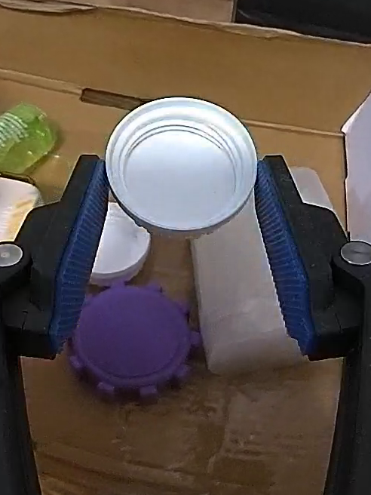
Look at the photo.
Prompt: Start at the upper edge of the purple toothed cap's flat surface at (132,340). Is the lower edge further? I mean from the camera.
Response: no

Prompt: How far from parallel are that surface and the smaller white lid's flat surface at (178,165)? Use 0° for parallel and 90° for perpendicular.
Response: 15 degrees

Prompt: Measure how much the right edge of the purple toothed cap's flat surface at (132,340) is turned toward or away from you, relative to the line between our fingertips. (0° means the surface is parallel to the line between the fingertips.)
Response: away from me by 2 degrees

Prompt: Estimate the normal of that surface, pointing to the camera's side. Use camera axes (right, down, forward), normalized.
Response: (0.04, -0.49, -0.87)

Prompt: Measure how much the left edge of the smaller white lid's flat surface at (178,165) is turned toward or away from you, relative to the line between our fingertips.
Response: toward me by 1 degree

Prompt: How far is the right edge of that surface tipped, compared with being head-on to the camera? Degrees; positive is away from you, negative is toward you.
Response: 1

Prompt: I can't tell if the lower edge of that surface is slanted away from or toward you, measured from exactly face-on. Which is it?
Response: toward me

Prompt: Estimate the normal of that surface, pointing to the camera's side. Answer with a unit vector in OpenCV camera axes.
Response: (0.03, -0.25, -0.97)

